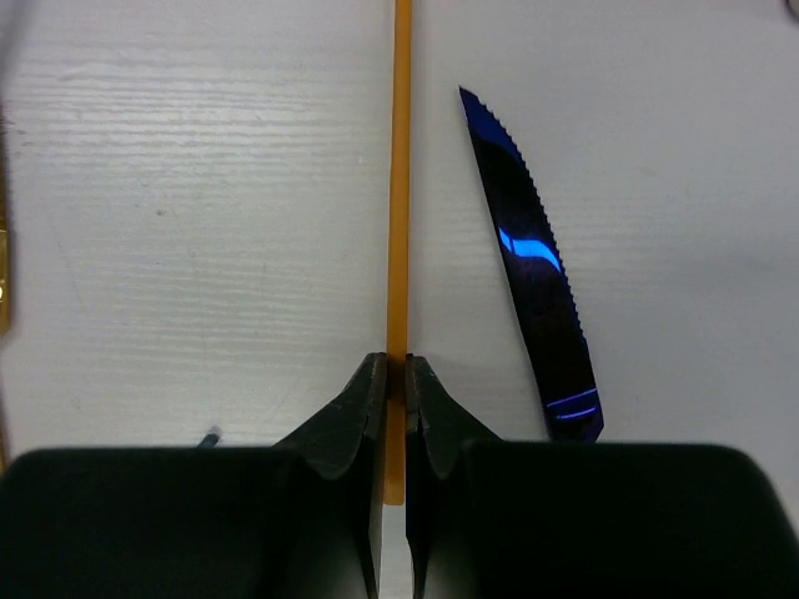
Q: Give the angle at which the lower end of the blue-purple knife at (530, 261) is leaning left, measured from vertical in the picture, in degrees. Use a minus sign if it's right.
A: -18
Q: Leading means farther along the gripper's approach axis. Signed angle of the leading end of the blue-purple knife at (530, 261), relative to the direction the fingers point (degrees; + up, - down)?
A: 50
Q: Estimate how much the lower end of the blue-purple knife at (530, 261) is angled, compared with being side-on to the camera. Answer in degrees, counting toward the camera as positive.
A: -10
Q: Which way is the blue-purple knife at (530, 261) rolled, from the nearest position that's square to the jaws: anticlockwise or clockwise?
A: Anticlockwise.
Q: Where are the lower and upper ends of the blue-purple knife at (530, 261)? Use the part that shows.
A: (587, 442) and (472, 82)
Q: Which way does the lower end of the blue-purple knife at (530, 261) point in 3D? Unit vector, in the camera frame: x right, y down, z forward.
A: [0.34, 0.93, 0.15]
